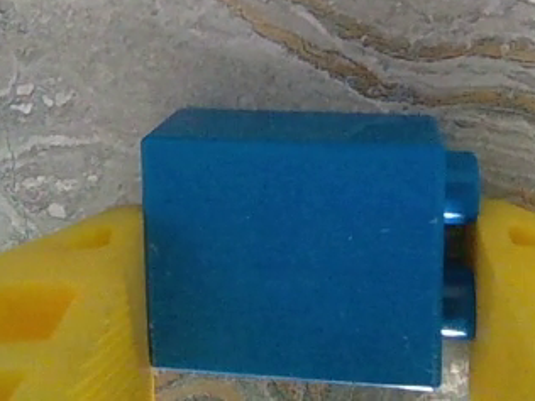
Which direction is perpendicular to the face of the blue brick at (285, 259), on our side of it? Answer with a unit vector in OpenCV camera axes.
[-0.18, 0.35, -0.92]

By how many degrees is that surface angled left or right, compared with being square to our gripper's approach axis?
8 deg left.

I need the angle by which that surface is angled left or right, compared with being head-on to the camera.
10 deg left.

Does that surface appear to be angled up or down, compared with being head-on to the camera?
Down.

